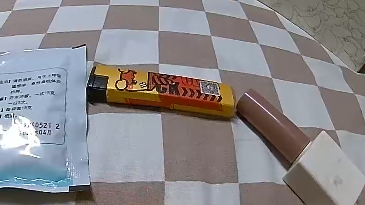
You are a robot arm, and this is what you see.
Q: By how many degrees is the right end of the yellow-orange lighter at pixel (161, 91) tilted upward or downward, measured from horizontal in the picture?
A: Down by 9 degrees
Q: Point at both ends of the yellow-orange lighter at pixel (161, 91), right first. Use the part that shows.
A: (235, 104) and (87, 81)
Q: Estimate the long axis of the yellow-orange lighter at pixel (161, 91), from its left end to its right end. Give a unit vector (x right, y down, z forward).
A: x=0.98, y=0.16, z=0.16
